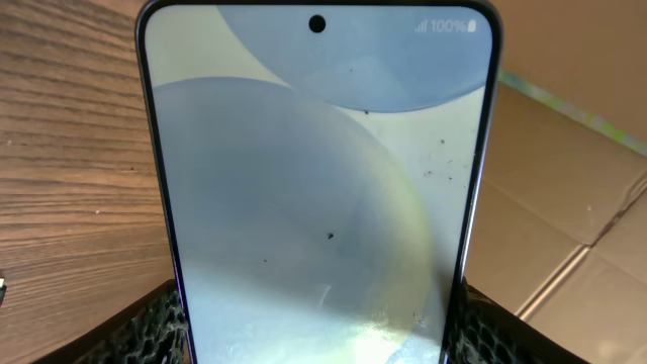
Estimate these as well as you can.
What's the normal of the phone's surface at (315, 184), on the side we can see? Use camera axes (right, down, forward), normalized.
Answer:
x=-0.02, y=0.33, z=-0.94
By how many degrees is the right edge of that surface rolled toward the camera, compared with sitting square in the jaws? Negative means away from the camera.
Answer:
1
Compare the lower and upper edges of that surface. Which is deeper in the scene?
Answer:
the lower edge
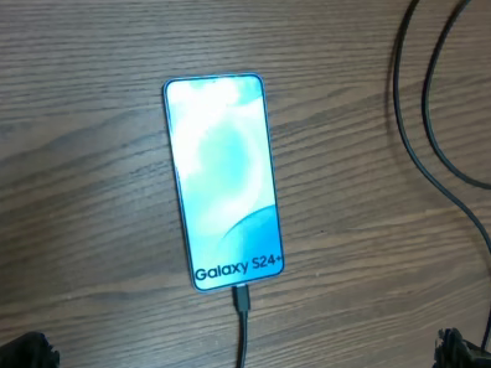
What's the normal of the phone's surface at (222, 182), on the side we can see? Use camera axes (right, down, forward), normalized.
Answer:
x=0.29, y=0.02, z=-0.96
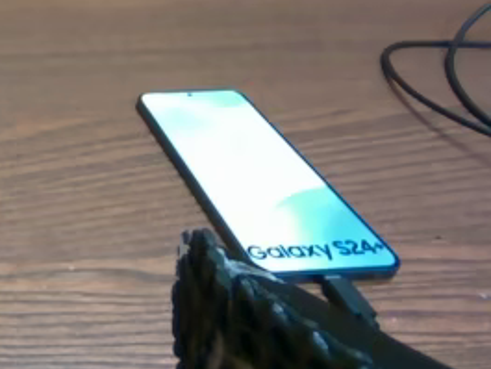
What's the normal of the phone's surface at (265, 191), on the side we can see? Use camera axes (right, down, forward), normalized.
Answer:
x=0.27, y=-0.75, z=-0.60
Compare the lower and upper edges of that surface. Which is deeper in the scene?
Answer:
the upper edge
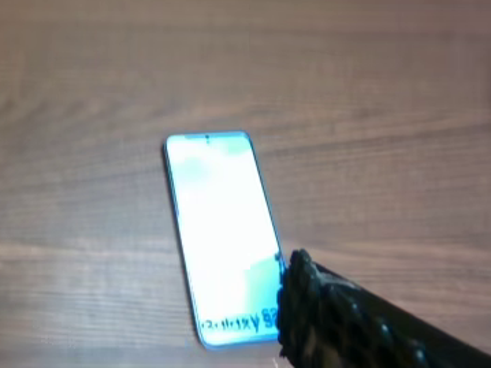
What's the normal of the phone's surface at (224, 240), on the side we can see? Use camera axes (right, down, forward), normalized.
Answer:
x=0.38, y=-0.30, z=-0.88
